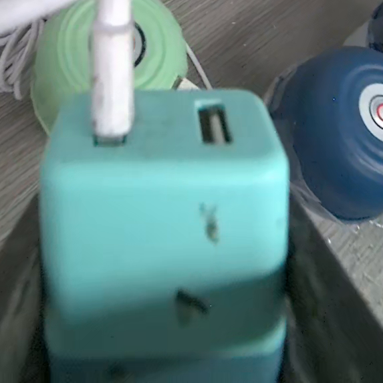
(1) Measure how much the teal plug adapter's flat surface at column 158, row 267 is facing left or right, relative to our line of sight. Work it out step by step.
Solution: Normal (right, down, forward): [0.08, 0.56, -0.83]
Result: Right by 1 degree.
